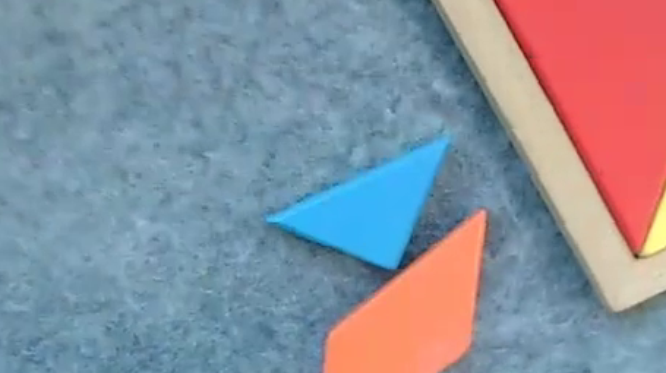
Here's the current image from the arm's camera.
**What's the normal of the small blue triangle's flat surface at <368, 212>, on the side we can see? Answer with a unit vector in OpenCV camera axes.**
x=-0.04, y=0.08, z=-1.00

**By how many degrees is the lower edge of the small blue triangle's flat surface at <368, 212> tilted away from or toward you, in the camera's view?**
7 deg away

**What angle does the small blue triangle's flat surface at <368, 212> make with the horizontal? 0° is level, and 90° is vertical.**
3 deg

